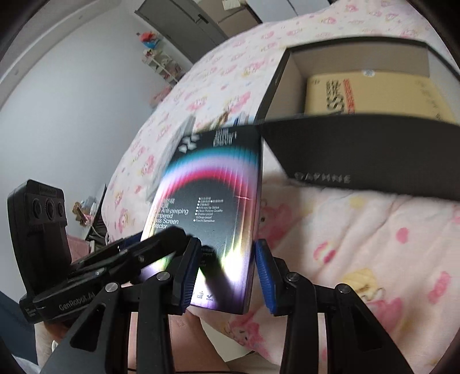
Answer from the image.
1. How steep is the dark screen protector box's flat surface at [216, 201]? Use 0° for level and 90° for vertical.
16°
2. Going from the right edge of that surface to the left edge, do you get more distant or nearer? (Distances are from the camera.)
more distant
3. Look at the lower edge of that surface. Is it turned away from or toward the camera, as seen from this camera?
toward
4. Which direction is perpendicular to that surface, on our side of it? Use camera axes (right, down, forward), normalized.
x=-0.29, y=-0.53, z=-0.80
